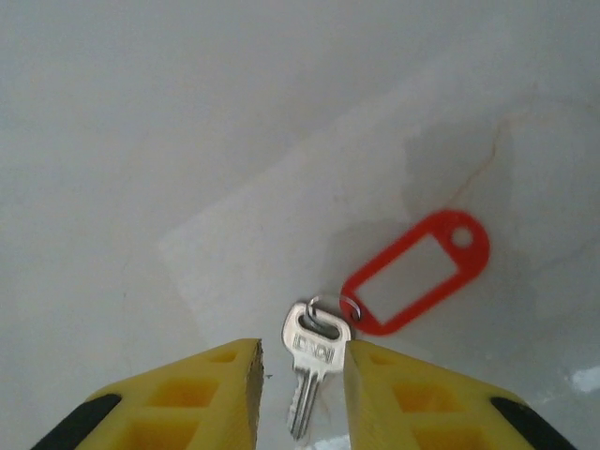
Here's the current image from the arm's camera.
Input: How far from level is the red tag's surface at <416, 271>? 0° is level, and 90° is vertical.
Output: 0°
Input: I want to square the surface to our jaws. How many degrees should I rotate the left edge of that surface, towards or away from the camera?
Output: turn it 21° towards the camera
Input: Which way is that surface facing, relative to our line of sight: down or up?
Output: down
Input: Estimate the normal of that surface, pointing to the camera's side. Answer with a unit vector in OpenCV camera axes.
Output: x=-0.36, y=0.15, z=-0.92
